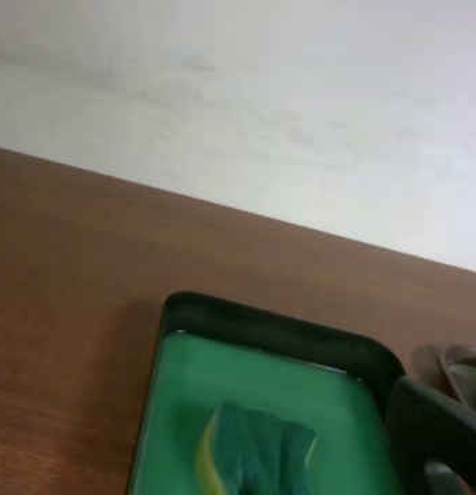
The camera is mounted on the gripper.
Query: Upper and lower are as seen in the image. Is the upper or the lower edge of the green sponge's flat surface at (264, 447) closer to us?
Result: Lower
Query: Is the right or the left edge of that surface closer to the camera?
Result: Left
